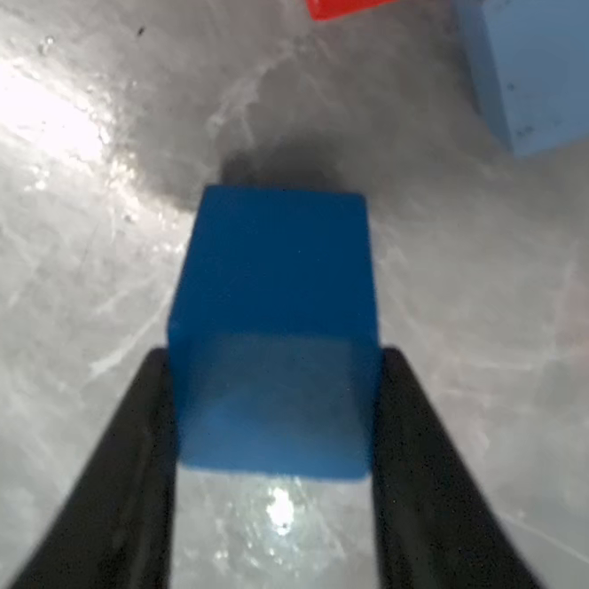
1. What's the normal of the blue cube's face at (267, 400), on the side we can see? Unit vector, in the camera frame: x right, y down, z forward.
(0.02, 0.61, -0.79)
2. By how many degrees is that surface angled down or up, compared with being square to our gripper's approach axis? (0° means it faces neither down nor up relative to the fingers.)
10° up
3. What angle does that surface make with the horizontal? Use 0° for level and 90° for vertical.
7°
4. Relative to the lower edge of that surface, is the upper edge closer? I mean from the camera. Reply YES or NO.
YES
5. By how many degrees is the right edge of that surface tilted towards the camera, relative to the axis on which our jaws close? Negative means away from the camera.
3
